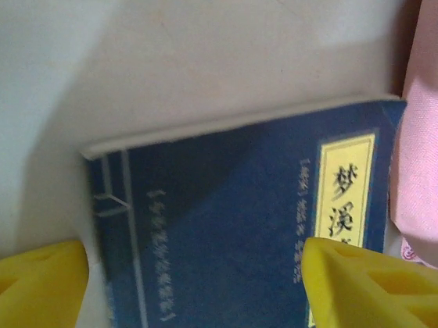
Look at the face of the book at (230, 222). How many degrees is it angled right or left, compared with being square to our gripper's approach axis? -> right by 28 degrees
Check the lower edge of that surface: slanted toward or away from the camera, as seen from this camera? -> away from the camera
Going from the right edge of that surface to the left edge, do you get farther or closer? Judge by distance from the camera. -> closer
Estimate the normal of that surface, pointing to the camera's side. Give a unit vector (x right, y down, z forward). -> (0.53, 0.28, -0.80)
